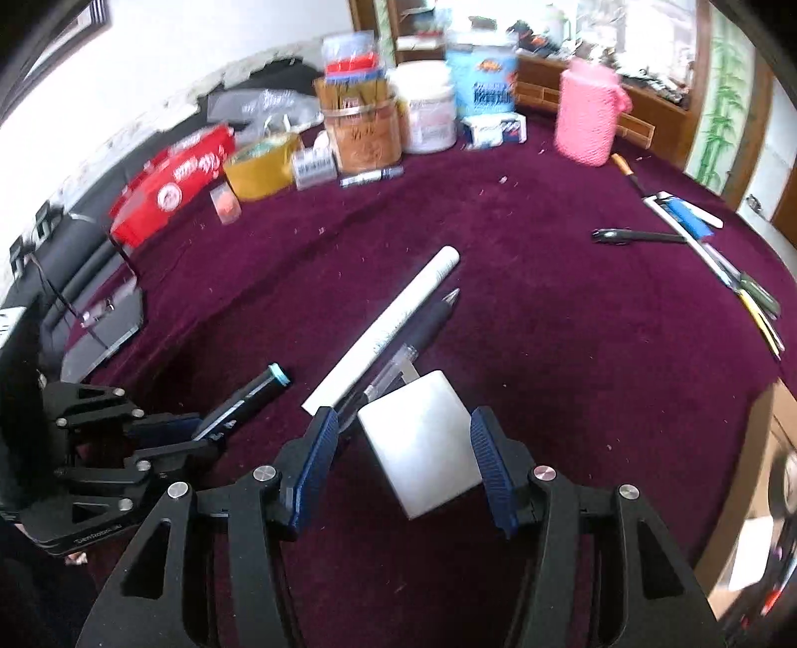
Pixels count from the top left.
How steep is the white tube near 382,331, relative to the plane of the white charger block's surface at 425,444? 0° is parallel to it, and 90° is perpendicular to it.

0°

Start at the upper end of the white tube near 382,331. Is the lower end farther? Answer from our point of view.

No

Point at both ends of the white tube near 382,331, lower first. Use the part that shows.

310,415 and 454,249

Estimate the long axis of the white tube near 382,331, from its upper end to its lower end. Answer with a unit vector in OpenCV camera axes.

[-0.60, 0.70, -0.39]

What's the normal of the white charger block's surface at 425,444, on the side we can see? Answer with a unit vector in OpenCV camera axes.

[-0.13, -0.57, -0.81]

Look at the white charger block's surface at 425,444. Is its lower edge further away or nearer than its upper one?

Nearer

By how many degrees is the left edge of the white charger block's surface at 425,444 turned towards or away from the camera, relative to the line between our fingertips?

Away by 8°

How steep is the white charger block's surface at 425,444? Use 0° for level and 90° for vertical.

1°

